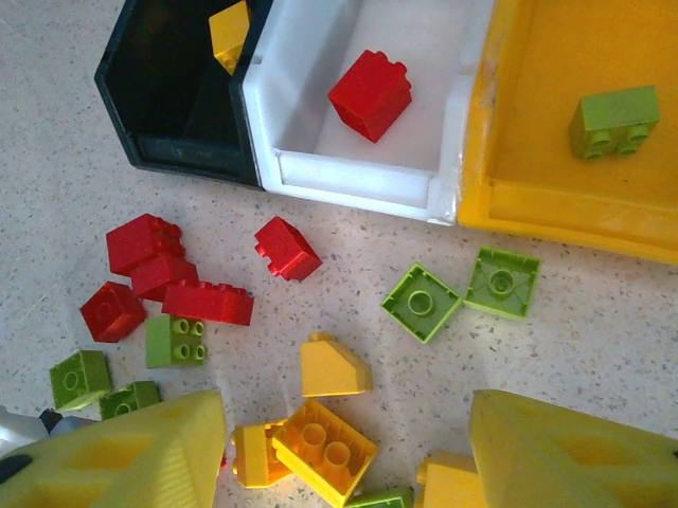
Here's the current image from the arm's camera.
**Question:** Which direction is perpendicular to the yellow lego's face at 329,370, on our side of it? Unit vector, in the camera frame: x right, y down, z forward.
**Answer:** [-0.33, -0.26, -0.91]

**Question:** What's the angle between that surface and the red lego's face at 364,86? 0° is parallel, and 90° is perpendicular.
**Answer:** 3°

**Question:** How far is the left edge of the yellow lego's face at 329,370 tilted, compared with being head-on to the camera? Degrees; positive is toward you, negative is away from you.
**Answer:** -21

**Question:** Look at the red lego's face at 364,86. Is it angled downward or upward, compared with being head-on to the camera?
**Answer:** up

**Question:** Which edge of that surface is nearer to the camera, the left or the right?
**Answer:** the right edge

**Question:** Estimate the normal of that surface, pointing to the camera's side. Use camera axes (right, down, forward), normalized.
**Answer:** [-0.30, -0.23, -0.93]

